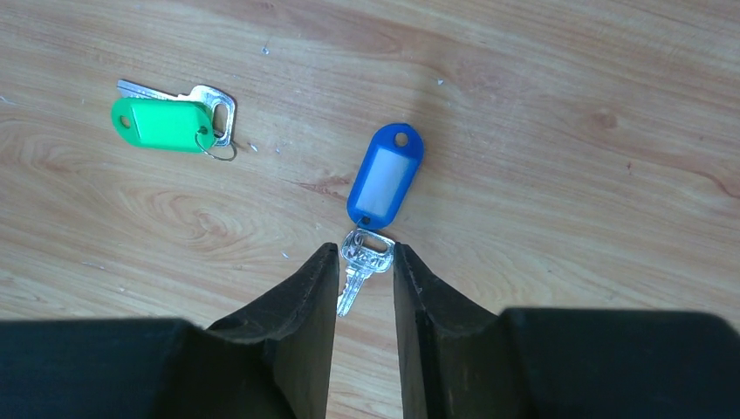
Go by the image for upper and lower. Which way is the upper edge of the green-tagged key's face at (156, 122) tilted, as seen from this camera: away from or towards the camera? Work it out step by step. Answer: Normal (right, down, forward): (-0.24, 0.37, -0.90)
Result: towards
